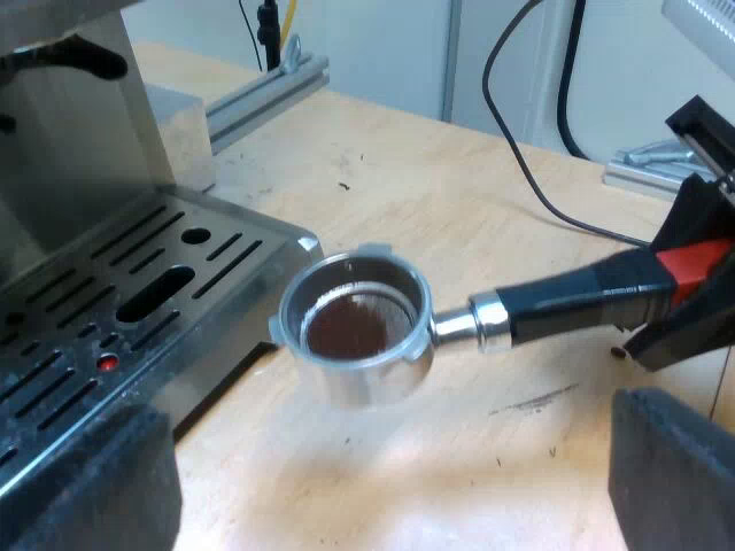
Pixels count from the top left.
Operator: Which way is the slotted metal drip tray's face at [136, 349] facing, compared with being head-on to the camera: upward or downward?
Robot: up
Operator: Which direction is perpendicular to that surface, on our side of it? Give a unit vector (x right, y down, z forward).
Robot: [0.02, -0.78, -0.62]
